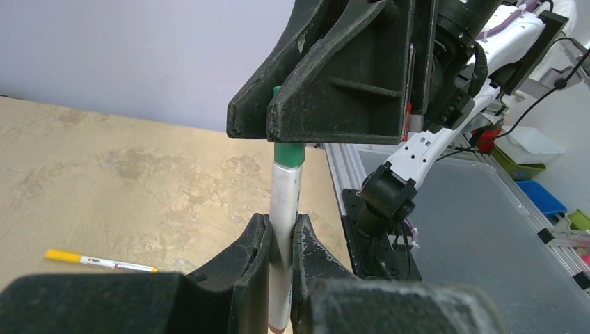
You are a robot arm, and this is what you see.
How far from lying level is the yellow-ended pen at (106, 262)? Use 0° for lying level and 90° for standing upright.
1°
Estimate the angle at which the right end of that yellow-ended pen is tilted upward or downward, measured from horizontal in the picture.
Downward by 8°
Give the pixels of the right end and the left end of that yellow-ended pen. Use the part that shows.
(158, 270) and (45, 254)
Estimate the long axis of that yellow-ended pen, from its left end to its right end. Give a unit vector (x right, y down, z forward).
(0.96, 0.21, 0.16)
